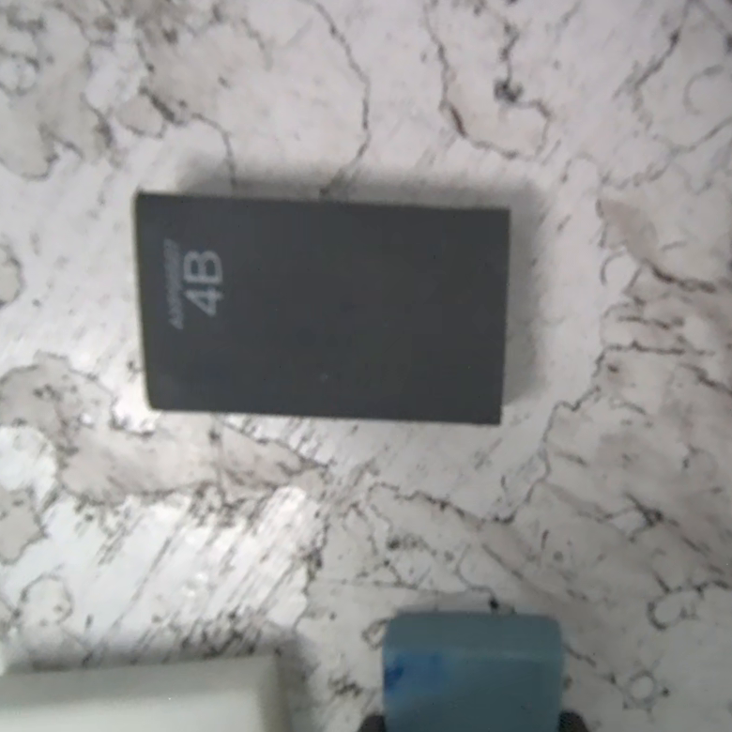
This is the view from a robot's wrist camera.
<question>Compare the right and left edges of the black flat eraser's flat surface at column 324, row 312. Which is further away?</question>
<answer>left</answer>
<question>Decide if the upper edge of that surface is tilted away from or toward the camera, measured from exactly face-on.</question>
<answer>toward</answer>
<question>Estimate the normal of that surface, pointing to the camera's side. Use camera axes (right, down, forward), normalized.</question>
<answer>(-0.17, 0.21, -0.96)</answer>
